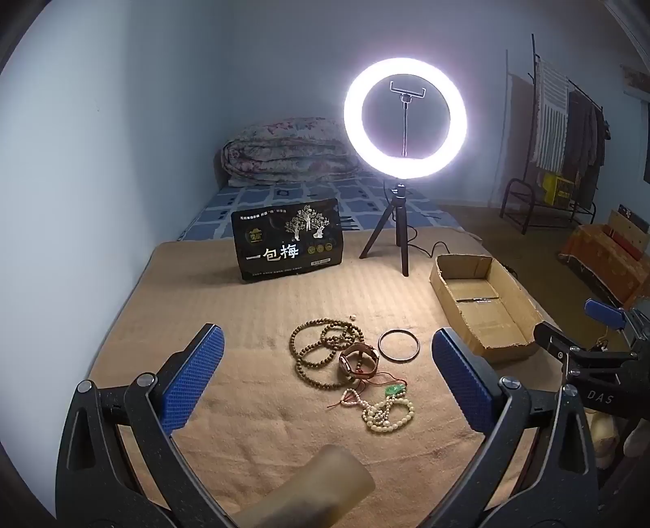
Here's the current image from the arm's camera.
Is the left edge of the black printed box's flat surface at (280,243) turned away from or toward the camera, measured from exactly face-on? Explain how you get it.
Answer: Normal (right, down, forward): [0.33, 0.17, -0.93]
Result: toward
